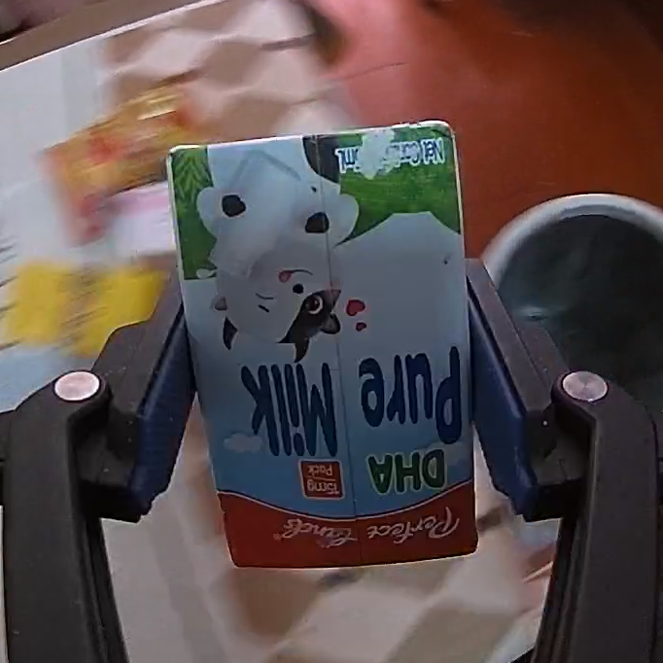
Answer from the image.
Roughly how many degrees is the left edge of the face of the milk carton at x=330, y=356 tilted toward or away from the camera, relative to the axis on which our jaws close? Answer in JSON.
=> {"direction": "away", "degrees": 5}
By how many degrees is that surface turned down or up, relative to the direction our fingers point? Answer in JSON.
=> {"direction": "up", "degrees": 22}
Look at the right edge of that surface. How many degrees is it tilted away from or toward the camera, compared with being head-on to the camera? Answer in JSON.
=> {"direction": "toward", "degrees": 4}
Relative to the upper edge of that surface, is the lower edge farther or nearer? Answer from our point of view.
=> farther
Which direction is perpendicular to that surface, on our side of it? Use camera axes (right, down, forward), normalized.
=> (-0.07, 0.23, -0.97)
